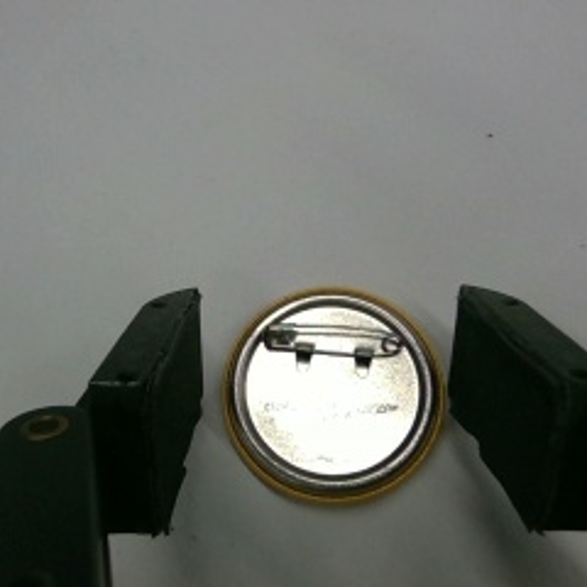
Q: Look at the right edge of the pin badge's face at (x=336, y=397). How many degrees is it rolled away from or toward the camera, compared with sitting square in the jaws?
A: 3 deg toward
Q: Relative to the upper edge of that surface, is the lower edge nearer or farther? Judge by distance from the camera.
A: Nearer
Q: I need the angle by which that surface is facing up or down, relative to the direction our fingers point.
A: 44 deg up
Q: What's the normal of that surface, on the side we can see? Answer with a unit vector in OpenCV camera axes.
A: (-0.02, -0.44, -0.90)
